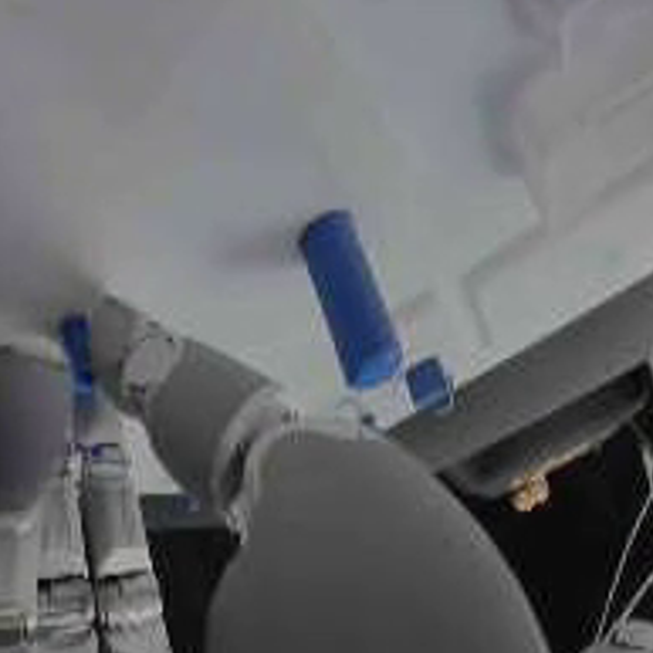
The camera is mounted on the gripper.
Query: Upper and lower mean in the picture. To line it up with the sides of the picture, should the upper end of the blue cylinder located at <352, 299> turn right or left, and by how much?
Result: turn it right by 20 deg
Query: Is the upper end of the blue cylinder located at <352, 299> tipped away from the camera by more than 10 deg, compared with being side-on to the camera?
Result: yes
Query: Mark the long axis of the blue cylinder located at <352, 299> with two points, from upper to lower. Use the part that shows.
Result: <319, 216> and <381, 383>
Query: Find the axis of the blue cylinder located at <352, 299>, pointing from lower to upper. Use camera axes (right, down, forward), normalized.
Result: (-0.34, -0.82, 0.46)
